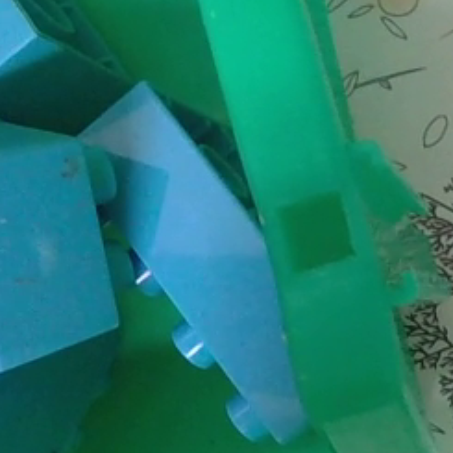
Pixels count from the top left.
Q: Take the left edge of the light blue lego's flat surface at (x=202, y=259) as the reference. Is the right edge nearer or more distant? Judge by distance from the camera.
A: nearer
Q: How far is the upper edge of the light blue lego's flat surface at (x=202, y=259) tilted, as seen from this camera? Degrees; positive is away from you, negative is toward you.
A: 3
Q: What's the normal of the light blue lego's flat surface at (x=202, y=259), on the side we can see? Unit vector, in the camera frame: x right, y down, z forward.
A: x=-0.39, y=-0.08, z=-0.92
